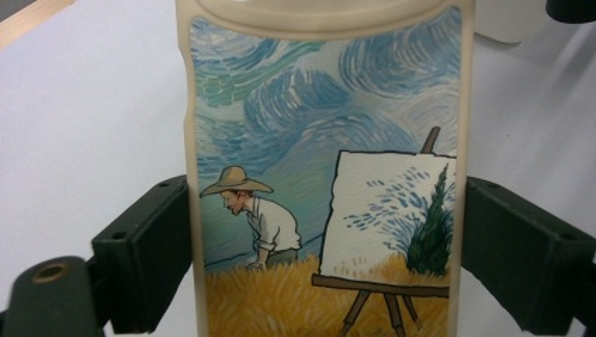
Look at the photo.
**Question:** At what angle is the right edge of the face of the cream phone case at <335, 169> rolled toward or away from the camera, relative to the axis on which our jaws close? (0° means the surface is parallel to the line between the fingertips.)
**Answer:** 1° toward the camera

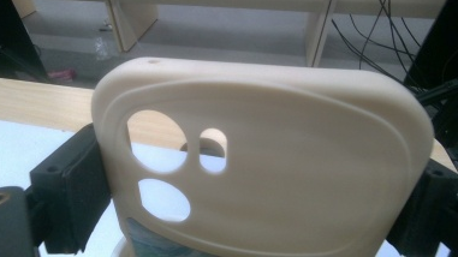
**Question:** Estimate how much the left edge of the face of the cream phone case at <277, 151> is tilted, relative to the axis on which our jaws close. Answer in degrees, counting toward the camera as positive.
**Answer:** -13

